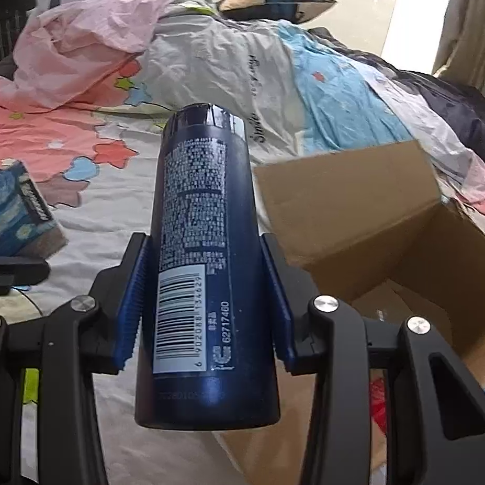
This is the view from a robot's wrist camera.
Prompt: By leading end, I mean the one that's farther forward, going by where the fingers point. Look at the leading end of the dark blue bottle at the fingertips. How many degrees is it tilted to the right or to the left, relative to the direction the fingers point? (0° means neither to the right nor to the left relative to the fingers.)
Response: 0°

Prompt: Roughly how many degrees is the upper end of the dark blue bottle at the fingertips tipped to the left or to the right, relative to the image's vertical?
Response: 1° left

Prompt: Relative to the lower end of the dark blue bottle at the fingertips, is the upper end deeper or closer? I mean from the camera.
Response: Deeper

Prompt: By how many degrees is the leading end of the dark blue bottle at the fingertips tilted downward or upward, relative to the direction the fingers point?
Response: 30° up

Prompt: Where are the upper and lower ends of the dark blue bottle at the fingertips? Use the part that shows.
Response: column 203, row 104 and column 208, row 430

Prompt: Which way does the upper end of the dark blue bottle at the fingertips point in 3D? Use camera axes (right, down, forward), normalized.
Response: (-0.08, -0.86, 0.51)

